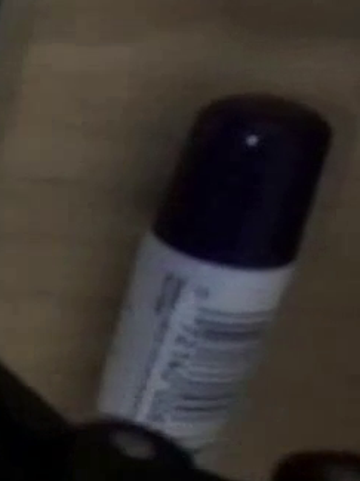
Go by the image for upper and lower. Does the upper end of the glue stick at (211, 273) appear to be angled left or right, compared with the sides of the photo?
Right.
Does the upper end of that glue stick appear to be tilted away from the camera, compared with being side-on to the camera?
No.
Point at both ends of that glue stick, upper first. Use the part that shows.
(277, 97) and (148, 439)
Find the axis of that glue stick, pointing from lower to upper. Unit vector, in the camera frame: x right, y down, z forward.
x=0.27, y=-0.93, z=-0.26
